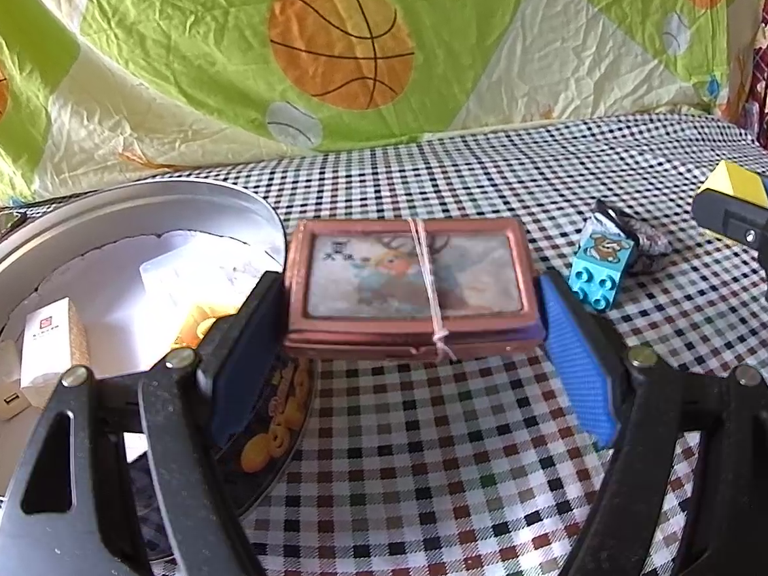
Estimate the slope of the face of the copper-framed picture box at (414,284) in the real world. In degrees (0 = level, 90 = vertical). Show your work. Normal (right, down, forward): x=-0.01, y=-0.45, z=-0.89
Up: x=-0.08, y=-0.75, z=-0.66
Result: 22 degrees
